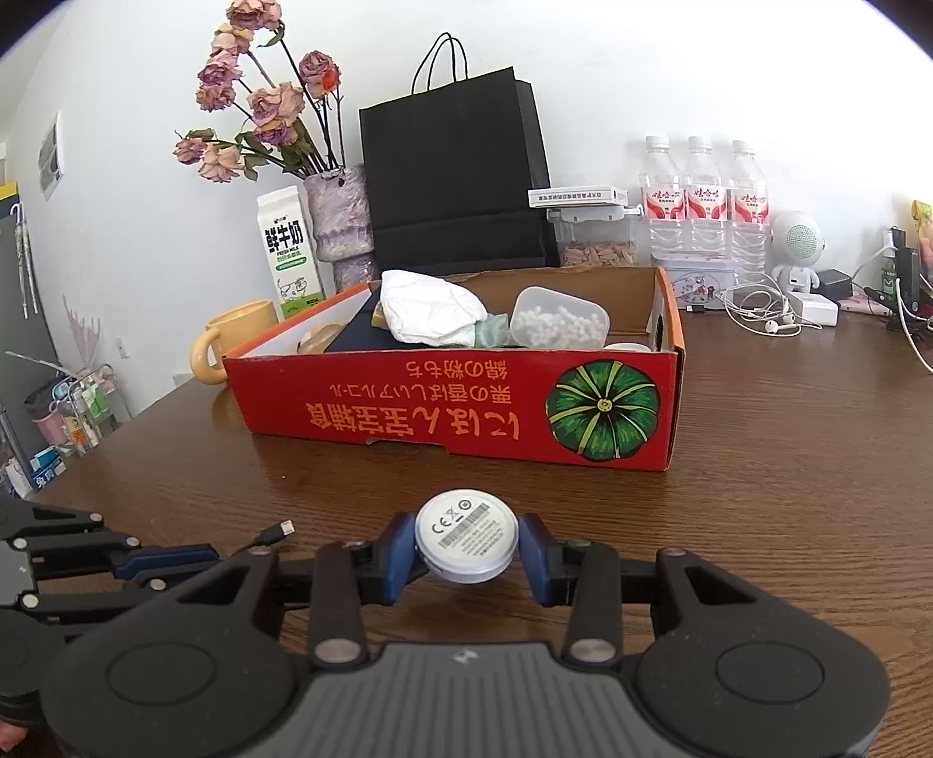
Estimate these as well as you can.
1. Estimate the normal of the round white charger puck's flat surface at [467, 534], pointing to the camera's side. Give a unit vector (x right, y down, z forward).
x=-0.09, y=-0.85, z=-0.52
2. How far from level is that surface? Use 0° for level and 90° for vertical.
9°
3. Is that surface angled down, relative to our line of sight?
No
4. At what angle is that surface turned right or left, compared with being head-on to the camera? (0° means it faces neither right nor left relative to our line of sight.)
Left by 7°
